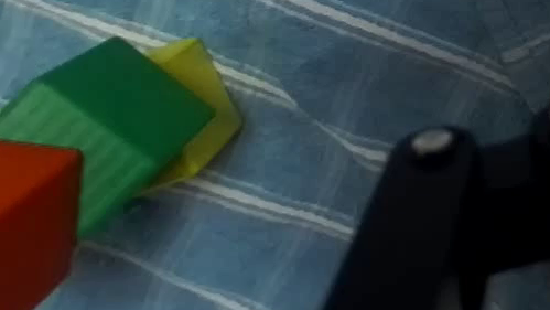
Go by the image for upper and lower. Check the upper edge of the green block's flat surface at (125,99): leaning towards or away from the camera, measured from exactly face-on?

away

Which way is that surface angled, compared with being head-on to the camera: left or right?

right

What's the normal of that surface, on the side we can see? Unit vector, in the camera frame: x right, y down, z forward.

x=0.58, y=-0.62, z=-0.53

